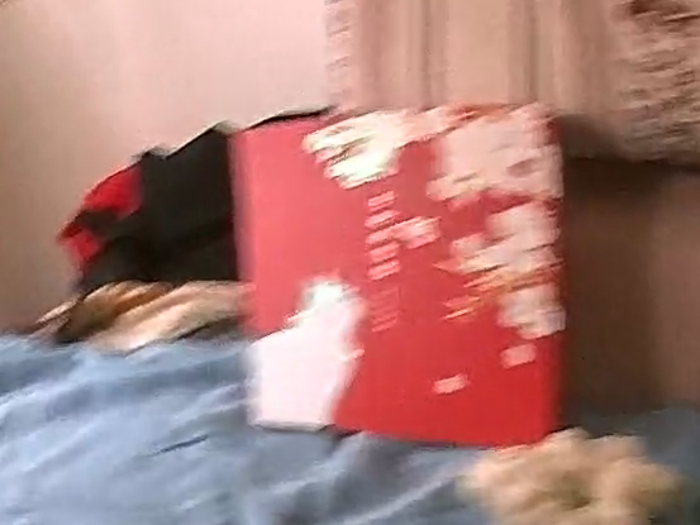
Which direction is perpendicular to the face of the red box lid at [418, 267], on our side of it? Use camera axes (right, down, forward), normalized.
(-0.42, 0.02, -0.91)

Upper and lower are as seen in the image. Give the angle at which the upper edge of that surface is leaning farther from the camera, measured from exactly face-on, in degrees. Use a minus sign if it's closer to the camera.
-1

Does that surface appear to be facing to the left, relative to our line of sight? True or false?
true

